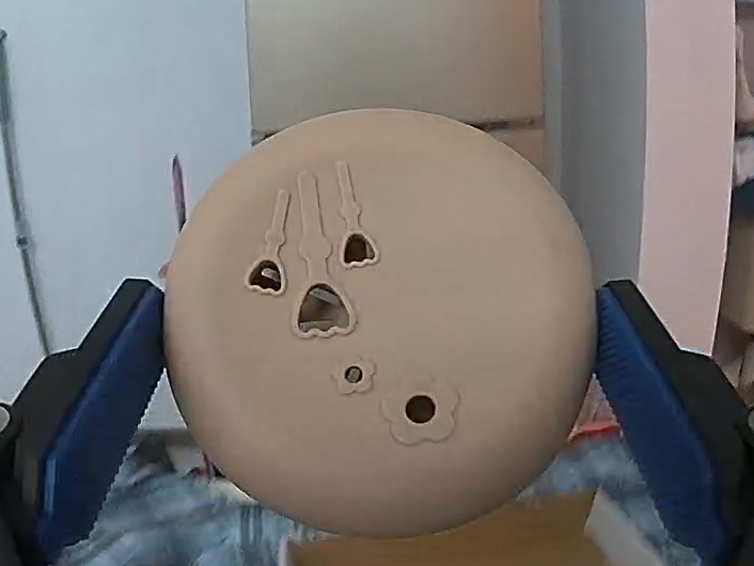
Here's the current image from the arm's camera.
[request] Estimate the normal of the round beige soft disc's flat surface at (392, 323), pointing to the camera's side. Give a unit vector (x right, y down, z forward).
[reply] x=-0.03, y=-0.28, z=-0.96
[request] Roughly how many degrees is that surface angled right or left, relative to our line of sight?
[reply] 1° left
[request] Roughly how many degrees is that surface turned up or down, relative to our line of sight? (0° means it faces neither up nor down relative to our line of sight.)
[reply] 13° up
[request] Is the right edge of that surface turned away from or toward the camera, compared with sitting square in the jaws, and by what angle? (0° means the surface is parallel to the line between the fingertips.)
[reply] 3° toward the camera
